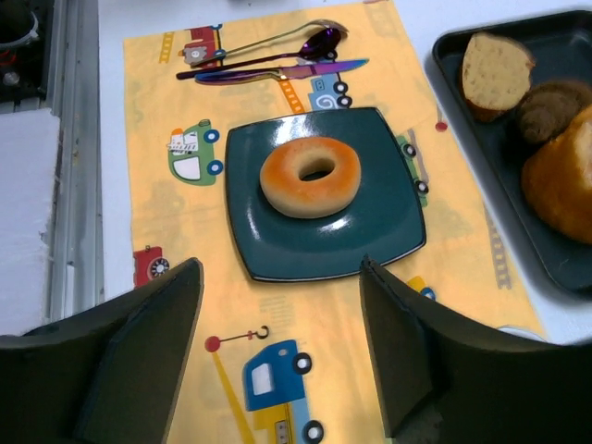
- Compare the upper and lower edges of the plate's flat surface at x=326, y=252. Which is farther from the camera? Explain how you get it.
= Normal (right, down, forward): (-0.01, -0.37, -0.93)
Result: Upper.
